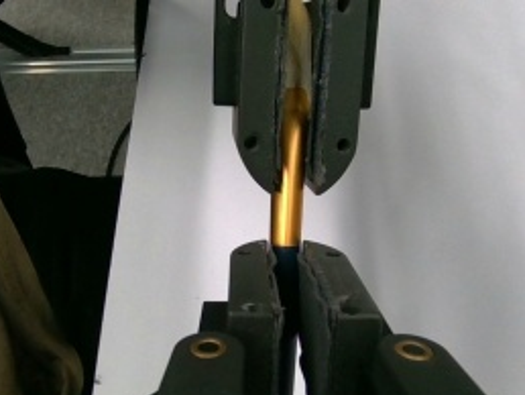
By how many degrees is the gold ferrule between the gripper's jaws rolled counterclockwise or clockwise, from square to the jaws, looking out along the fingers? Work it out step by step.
Ends: upper <297, 88>; lower <285, 246>
Axis, lower to upper (right, down, forward): (0.06, -0.99, -0.16)
Fingers: (-0.05, -0.21, 0.98)
Result: Clockwise by 2°

